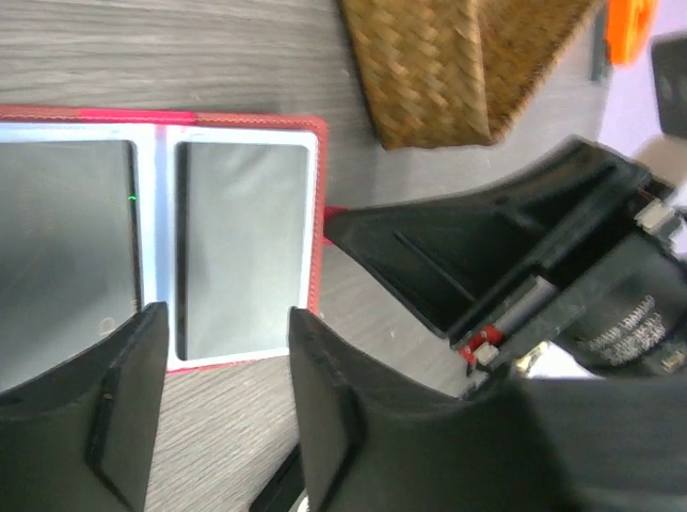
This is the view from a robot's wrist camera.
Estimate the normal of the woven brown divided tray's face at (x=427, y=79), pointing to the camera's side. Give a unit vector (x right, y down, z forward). x=-0.39, y=0.73, z=-0.56
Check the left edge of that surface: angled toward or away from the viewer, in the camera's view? Away from the viewer.
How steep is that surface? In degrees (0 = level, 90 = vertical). 82 degrees.
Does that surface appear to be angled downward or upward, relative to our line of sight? Downward.
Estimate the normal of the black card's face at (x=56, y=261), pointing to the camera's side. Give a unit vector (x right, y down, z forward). x=0.68, y=0.23, z=-0.69
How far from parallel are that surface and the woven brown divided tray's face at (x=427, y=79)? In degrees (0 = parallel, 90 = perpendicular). 73 degrees.
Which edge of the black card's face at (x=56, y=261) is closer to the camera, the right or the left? The left edge.
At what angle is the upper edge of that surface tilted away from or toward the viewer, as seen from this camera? 14 degrees toward the viewer.
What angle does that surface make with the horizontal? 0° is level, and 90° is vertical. 12 degrees.
